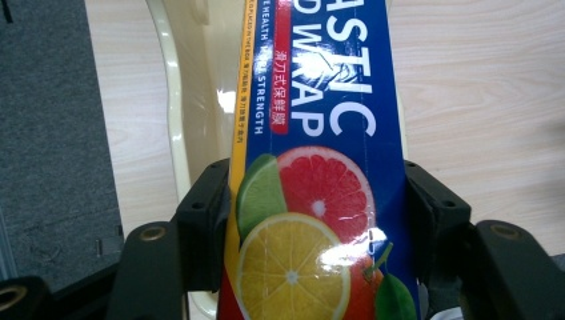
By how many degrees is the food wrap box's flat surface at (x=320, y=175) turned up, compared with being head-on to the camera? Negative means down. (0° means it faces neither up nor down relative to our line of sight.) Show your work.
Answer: Normal (right, down, forward): [0.03, -0.32, -0.95]
Result: 16
